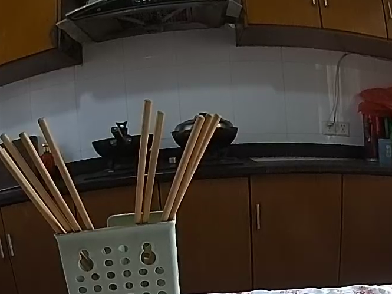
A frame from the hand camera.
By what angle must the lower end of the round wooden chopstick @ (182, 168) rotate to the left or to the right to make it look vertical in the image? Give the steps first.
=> Ends: lower (163, 221); upper (202, 115)
Result: Turn it right by 20°.
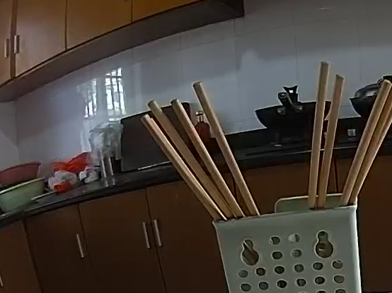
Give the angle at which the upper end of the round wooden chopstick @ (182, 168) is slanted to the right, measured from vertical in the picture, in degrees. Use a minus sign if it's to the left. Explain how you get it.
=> Ends: upper (144, 115); lower (221, 221)
Result: -36
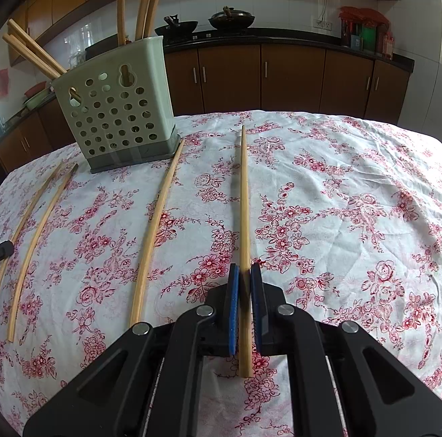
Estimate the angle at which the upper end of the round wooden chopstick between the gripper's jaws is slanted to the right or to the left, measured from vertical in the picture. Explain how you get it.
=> Ends: upper (243, 125); lower (246, 377)
Result: Left by 1°.
